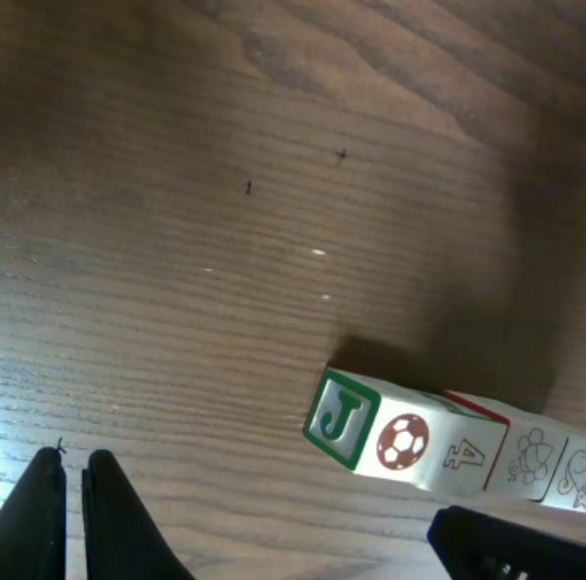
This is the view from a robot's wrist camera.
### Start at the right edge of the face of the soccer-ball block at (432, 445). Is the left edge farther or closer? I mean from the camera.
closer

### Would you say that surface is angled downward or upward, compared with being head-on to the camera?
down

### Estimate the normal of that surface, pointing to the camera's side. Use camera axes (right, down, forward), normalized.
[0.56, 0.18, -0.81]

